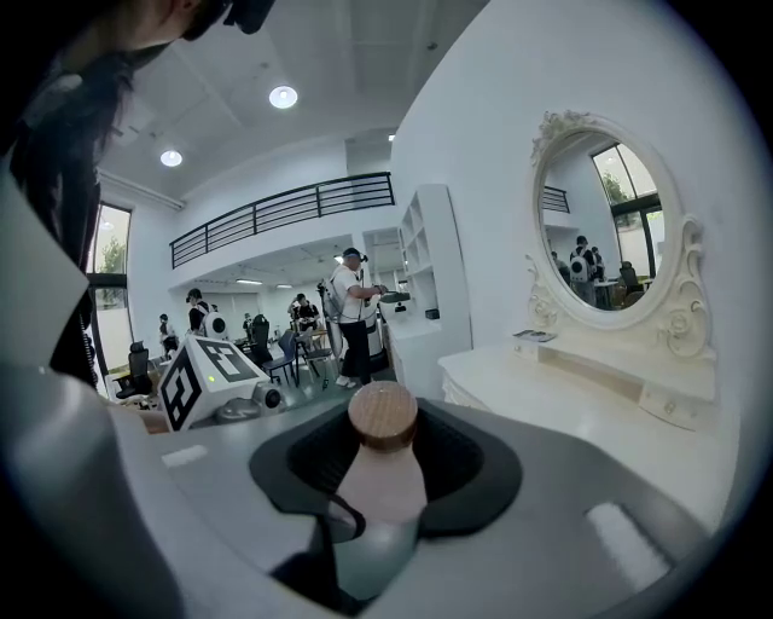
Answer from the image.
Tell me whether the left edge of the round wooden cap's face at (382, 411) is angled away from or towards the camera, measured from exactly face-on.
away

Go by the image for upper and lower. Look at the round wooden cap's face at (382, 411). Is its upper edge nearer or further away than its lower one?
further away

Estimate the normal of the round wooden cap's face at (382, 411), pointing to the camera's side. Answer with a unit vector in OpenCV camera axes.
(-0.13, -0.67, -0.73)

